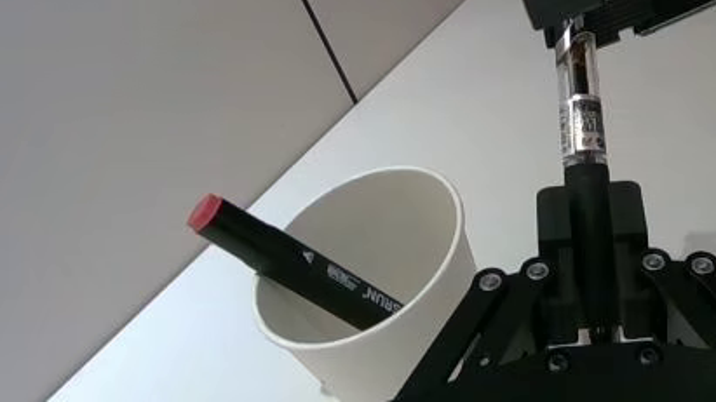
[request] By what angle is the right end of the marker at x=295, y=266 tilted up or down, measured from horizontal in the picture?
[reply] down by 31°
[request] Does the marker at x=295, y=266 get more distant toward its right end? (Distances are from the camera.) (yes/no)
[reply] yes
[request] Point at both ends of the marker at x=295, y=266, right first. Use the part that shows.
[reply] x=391, y=324 and x=196, y=205
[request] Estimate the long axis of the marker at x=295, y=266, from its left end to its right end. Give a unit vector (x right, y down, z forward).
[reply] (0.78, 0.54, 0.31)
